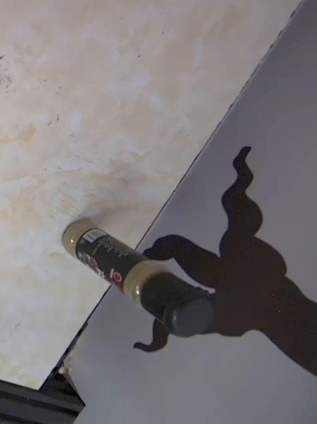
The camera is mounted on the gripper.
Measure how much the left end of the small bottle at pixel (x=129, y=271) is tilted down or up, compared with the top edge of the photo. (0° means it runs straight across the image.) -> up by 36°
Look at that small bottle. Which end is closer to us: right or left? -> the right end
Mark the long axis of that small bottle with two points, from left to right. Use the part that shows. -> (x=68, y=226) and (x=209, y=328)
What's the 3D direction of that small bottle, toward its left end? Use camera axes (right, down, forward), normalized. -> x=-0.75, y=-0.44, z=0.49
